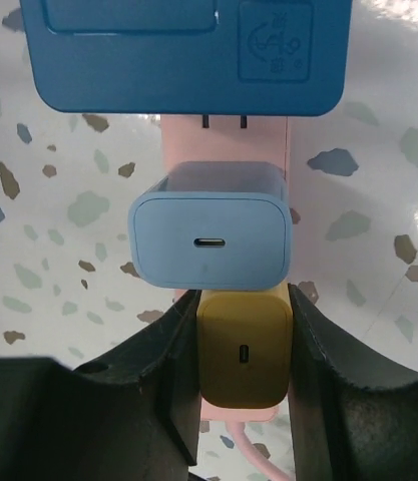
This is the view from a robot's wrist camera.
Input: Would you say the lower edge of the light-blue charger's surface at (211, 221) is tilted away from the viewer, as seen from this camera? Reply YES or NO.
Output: YES
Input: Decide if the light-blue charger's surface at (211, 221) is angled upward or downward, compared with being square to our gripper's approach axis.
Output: Upward.
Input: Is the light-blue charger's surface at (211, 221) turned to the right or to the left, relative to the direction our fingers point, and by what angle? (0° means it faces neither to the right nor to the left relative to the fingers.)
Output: 4° to the left.
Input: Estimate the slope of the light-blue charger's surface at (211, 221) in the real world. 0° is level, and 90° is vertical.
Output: 11°.
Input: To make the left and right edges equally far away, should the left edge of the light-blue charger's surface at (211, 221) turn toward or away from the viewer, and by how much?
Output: Turn it 9° toward the viewer.
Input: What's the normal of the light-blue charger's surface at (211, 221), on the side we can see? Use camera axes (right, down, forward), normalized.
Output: (-0.16, 0.37, -0.92)
